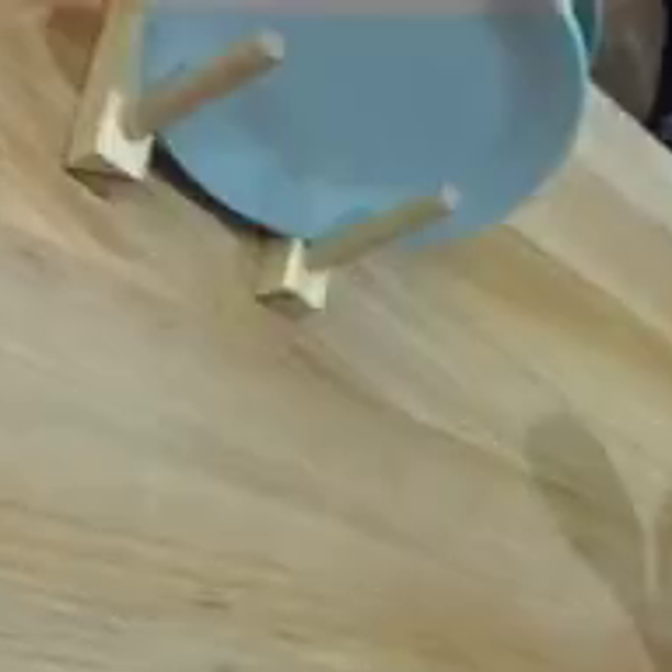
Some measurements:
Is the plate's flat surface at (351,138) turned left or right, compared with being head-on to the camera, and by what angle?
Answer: Left by 5 degrees
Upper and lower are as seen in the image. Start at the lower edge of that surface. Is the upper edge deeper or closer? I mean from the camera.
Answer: Closer
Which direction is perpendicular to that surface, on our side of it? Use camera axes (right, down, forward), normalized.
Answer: [-0.06, 0.84, -0.54]
